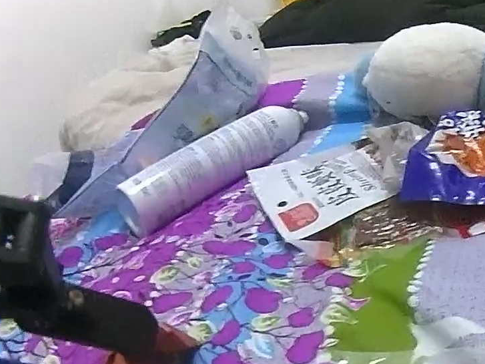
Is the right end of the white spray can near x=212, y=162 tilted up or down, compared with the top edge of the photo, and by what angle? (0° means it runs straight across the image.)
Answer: 30 deg up
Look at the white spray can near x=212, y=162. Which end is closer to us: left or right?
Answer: Left
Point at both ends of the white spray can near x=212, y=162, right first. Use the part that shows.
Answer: x=305, y=113 and x=123, y=219
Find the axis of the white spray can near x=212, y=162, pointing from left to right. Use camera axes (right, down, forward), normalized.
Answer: x=0.75, y=-0.45, z=0.48
